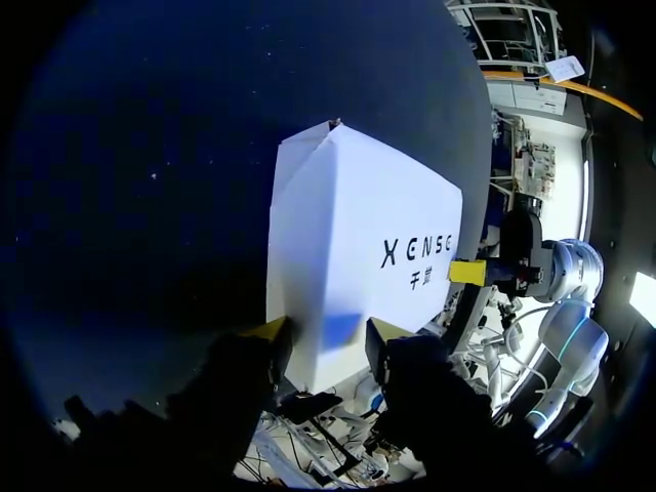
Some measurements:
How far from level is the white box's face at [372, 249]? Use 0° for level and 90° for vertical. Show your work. Normal (right, down, forward): x=0.65, y=0.23, z=-0.73
Up: x=0.63, y=0.25, z=-0.73
Result: 2°.
